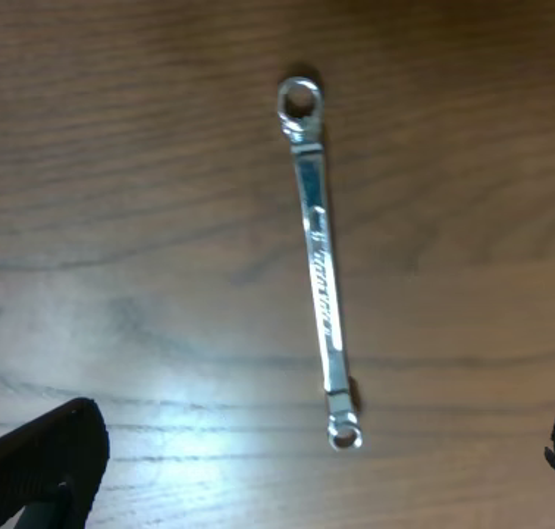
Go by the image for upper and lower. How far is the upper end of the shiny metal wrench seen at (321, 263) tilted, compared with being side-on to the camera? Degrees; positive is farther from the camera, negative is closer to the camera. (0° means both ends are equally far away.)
-18
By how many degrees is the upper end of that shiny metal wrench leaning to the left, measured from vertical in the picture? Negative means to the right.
7
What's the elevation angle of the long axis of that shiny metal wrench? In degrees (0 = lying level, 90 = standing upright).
1°
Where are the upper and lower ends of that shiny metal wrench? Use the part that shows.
(296, 77) and (345, 449)
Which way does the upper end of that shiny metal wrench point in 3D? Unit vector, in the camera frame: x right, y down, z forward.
[-0.15, -0.95, -0.26]
